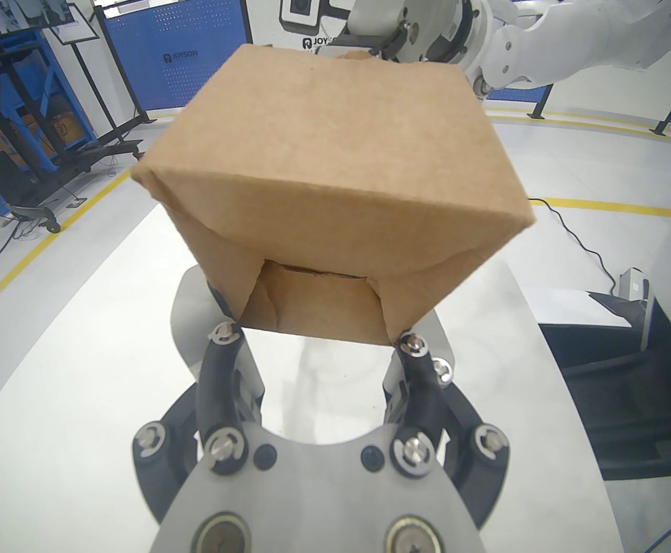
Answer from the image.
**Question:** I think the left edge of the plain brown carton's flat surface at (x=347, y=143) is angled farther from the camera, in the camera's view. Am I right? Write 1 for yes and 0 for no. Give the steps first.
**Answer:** Normal (right, down, forward): x=0.09, y=-0.48, z=-0.87
Result: 0

